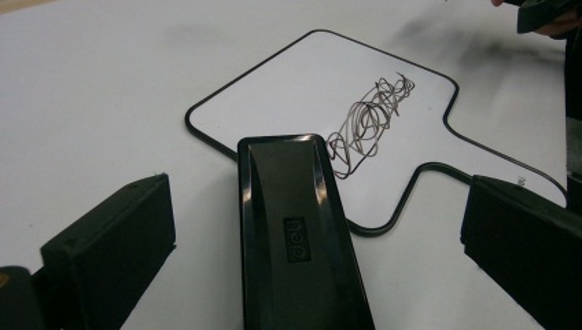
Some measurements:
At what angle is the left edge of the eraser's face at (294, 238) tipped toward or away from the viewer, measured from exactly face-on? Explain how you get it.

Normal (right, down, forward): [0.08, -0.64, -0.76]
Result: toward by 6 deg

